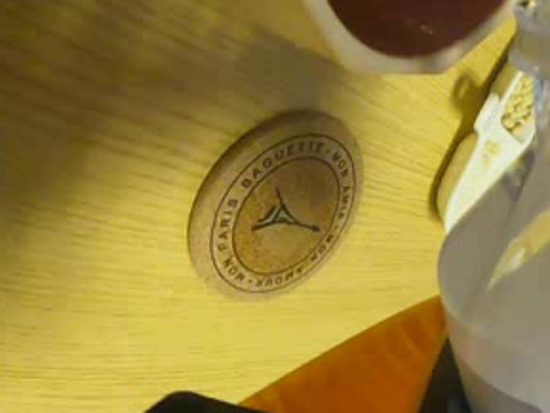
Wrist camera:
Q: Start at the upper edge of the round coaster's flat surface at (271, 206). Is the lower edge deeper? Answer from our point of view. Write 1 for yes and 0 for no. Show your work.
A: Normal (right, down, forward): [0.67, 0.36, -0.65]
Result: 1
